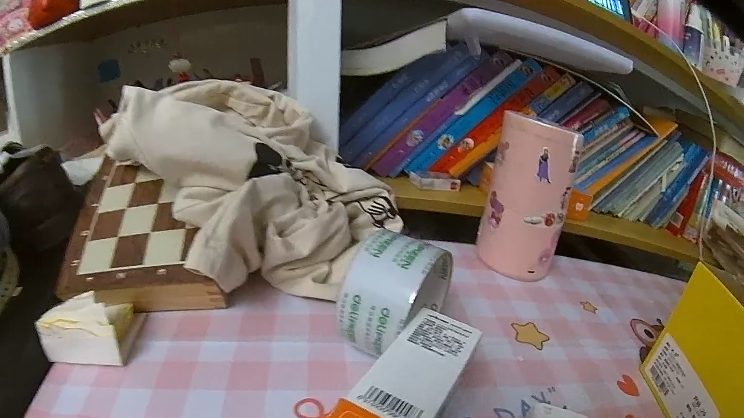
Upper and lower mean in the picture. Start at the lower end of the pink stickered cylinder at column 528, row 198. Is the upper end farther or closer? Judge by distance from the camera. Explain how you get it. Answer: Ends: upper column 546, row 121; lower column 506, row 276
Axis, lower to upper (right, down, forward): x=0.09, y=-0.93, z=-0.35
Result: closer
